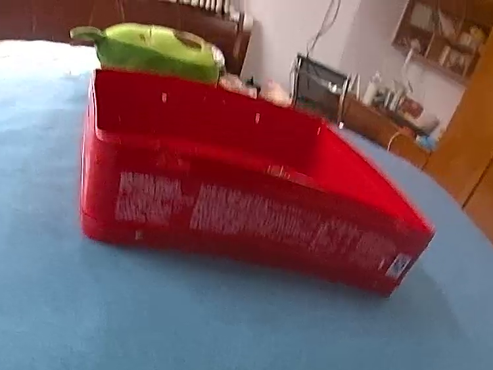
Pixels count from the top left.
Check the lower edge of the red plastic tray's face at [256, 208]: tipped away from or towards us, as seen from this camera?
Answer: Away from us
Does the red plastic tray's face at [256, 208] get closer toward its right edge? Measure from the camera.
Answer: No
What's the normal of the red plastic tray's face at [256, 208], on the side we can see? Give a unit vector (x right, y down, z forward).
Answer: [0.28, 0.44, -0.85]
